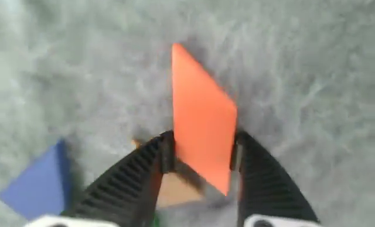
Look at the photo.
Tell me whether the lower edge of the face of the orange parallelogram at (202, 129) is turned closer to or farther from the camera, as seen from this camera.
Farther.
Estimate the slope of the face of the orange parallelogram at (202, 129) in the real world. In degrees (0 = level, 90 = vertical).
13 degrees.
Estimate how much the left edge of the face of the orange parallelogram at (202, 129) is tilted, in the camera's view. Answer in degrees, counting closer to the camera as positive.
-14
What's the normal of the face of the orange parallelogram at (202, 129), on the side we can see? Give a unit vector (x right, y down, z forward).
(-0.26, 0.45, -0.85)
